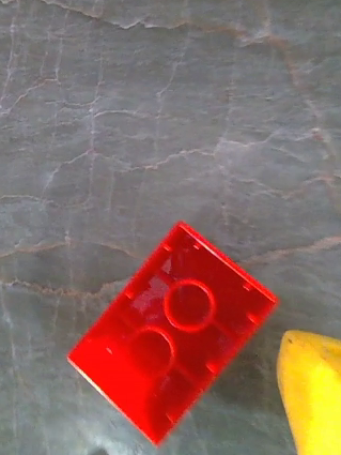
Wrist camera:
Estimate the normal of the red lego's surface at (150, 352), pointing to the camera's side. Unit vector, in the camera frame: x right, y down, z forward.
(-0.12, -0.10, -0.99)
